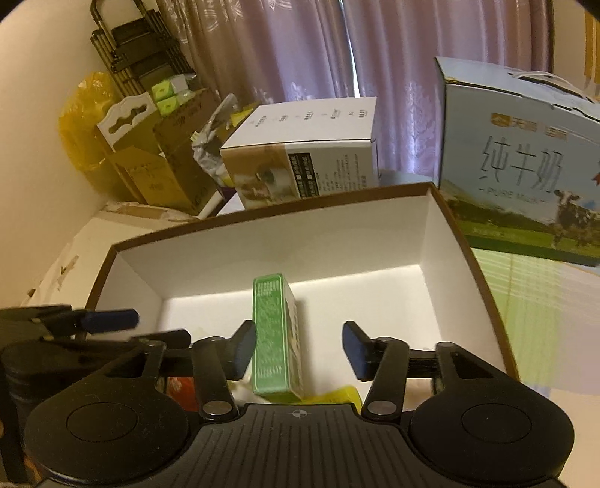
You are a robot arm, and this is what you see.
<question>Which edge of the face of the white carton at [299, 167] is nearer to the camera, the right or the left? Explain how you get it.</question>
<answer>Normal (right, down, forward): x=-0.26, y=0.74, z=-0.62
Result: Right.</answer>
